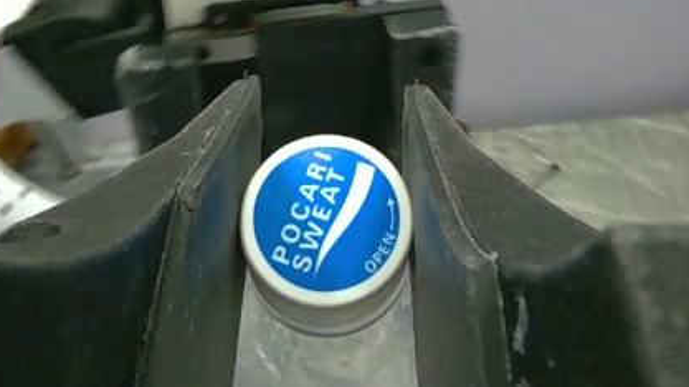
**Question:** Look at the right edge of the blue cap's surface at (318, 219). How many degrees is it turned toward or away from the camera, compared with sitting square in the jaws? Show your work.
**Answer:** Normal (right, down, forward): x=-0.02, y=-0.27, z=-0.96
Line between the fingertips: x=1.00, y=0.00, z=-0.03
Result: 0 degrees.

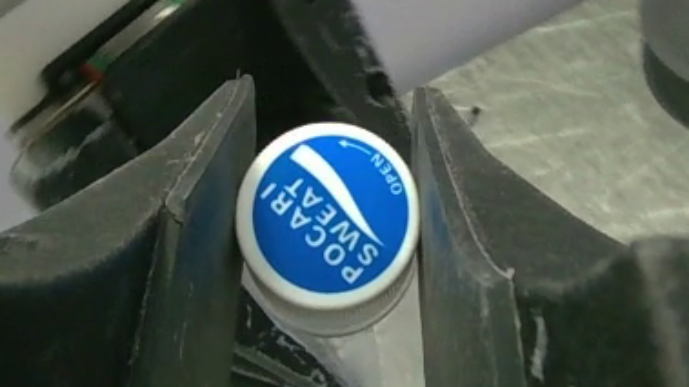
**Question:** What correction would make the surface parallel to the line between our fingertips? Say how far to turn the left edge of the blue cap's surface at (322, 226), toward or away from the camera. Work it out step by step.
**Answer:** Normal (right, down, forward): x=0.03, y=-0.15, z=-0.99
Line between the fingertips: x=1.00, y=0.00, z=-0.03
Result: Turn it 3 degrees away from the camera.

